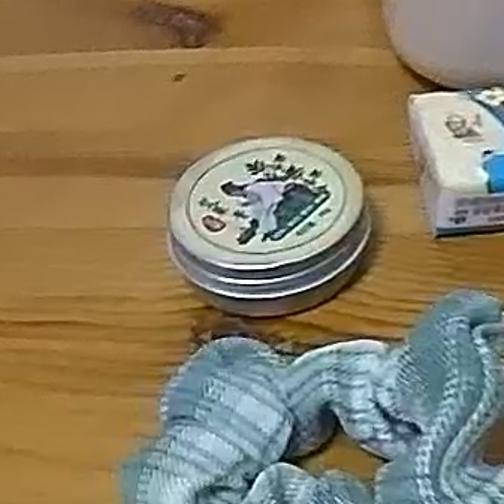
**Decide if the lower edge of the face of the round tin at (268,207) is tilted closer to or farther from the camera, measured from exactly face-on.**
closer to the camera

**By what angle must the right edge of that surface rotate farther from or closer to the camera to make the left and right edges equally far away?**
turn it farther from the camera by 8°

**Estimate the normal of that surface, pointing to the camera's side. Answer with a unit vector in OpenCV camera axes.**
[-0.10, -0.71, -0.69]

